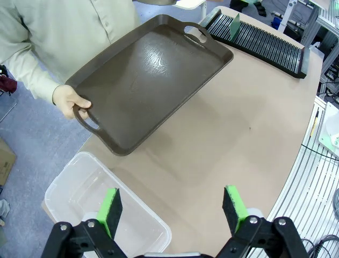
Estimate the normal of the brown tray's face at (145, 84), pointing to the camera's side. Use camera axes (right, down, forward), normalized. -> (-0.11, -0.36, -0.93)
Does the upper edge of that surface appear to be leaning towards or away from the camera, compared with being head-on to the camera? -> away
